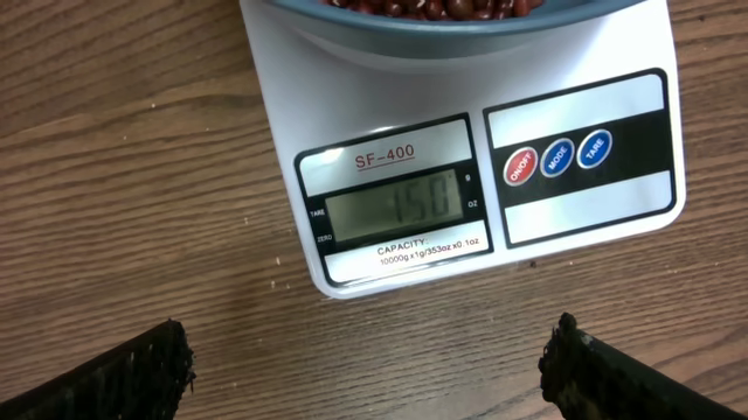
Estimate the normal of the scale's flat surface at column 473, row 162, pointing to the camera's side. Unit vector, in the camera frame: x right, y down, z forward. [-0.01, 0.17, -0.98]
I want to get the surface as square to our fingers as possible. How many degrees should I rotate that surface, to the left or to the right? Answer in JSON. {"turn": "none", "degrees": 0}
